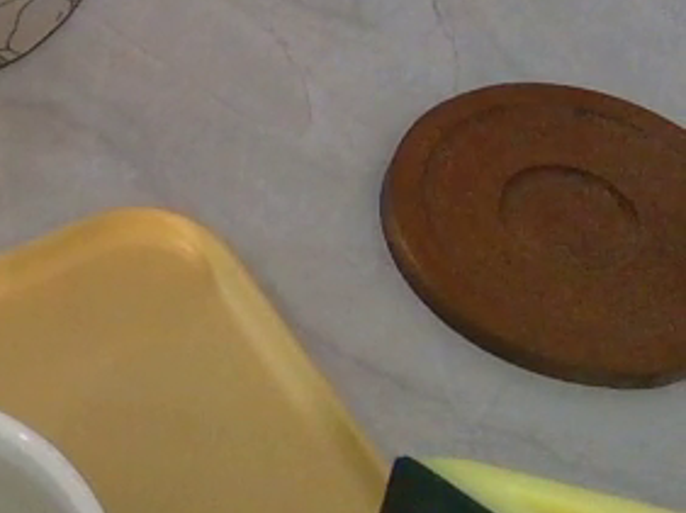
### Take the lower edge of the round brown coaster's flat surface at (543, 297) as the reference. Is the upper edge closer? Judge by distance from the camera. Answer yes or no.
no

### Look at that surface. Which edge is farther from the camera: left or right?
the right edge

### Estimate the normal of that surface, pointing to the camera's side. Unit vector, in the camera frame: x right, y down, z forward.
[0.20, -0.48, -0.86]

